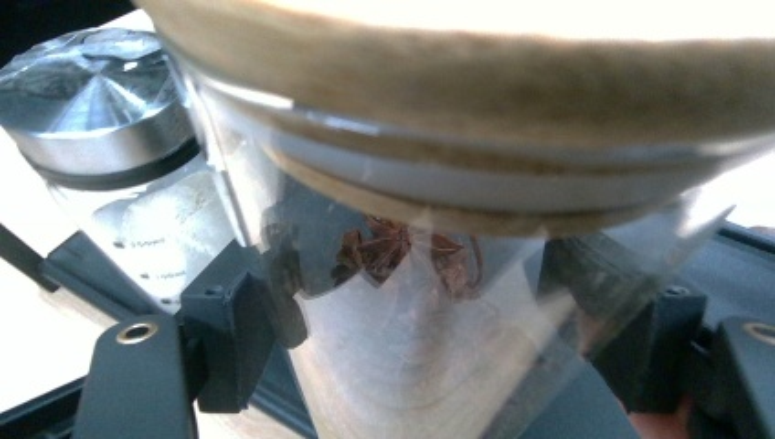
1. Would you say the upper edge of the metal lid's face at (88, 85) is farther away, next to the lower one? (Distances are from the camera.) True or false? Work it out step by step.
Normal (right, down, forward): [0.09, -0.58, -0.81]
Result: True.
